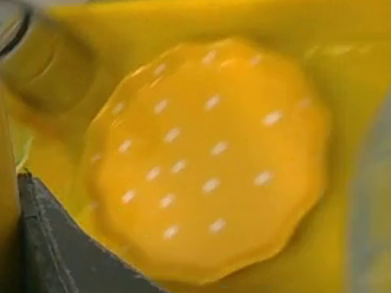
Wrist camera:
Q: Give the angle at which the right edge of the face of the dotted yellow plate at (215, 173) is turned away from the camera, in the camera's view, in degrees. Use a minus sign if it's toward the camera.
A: -22
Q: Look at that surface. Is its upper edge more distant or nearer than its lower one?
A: more distant
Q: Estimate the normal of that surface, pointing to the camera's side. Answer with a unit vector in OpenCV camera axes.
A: [-0.38, -0.34, -0.86]
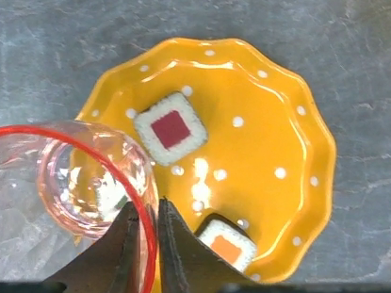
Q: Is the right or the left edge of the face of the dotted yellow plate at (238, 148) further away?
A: the right edge
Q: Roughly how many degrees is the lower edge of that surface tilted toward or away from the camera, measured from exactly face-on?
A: away from the camera by 4 deg
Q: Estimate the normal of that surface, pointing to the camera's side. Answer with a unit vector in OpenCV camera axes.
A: [0.10, 0.07, -0.99]
